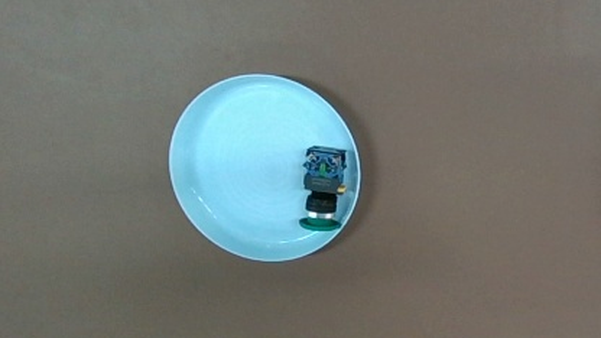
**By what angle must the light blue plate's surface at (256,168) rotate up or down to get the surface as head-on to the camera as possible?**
Turn it 11° up

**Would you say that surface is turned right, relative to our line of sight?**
No

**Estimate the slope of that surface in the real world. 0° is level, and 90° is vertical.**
1°

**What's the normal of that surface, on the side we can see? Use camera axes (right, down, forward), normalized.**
x=-0.28, y=0.18, z=-0.94

